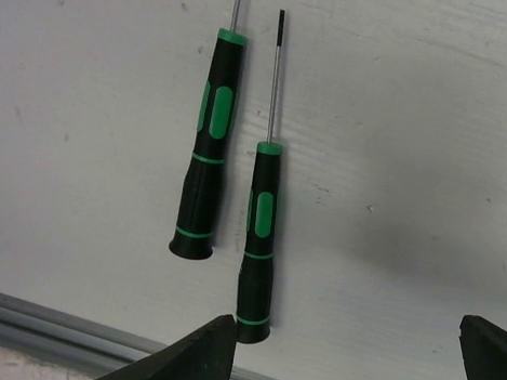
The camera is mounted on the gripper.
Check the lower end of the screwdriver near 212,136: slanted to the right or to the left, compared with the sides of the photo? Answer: Left.
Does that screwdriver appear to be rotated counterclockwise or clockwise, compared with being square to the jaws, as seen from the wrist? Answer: CW.
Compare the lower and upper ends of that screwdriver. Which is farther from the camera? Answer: Lower.
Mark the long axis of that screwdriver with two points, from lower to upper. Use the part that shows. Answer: 188,258 and 239,0
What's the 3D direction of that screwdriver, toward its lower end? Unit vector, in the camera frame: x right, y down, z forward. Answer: (-0.24, 0.92, 0.32)
